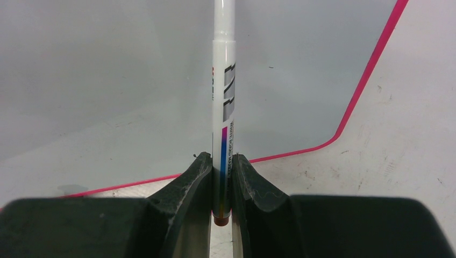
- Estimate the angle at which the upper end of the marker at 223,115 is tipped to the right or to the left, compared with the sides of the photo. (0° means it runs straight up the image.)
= Right by 1 deg.
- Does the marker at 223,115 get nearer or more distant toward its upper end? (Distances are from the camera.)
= Nearer.
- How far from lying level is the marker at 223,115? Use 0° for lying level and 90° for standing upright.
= 19 deg.
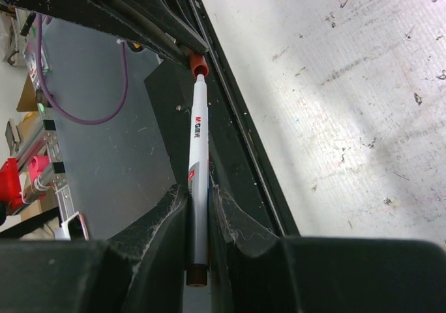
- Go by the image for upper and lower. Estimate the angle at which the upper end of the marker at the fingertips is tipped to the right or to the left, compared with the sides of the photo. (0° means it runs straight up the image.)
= 0 deg.
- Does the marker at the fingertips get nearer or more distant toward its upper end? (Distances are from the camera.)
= More distant.
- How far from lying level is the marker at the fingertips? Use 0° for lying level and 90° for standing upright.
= 30 deg.
